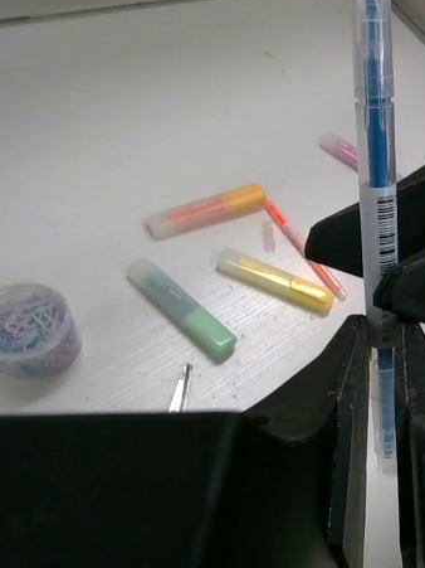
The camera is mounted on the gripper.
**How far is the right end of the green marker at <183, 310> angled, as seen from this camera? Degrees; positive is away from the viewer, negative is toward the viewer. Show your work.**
Ends: right <230, 355>; left <134, 263>
Axis, left to right (right, down, forward): x=0.67, y=0.67, z=-0.34
Result: -20

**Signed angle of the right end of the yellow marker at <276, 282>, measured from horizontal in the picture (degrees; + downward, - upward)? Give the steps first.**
Ends: right <332, 305>; left <218, 257>
Result: 23

